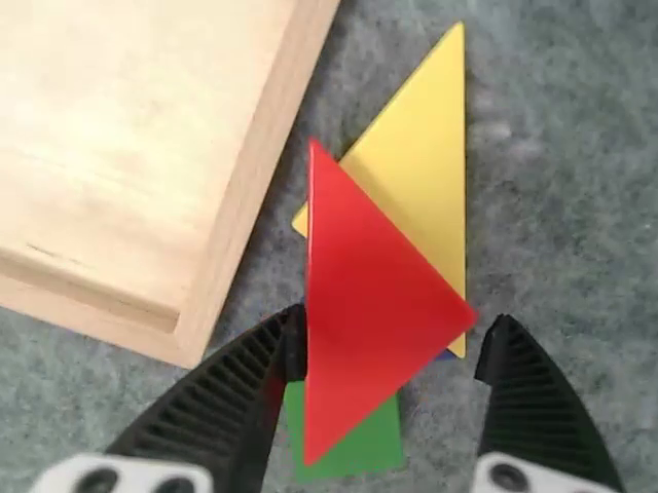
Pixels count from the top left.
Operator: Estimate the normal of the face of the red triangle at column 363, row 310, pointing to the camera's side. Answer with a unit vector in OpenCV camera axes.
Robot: x=0.06, y=0.25, z=-0.97
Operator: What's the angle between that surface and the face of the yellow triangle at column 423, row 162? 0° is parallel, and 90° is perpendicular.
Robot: 2 deg
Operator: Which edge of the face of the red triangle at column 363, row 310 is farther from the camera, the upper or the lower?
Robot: Lower
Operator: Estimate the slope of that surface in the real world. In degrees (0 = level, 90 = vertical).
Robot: 1 deg
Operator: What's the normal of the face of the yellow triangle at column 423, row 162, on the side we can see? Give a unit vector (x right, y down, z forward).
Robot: x=0.03, y=0.26, z=-0.97
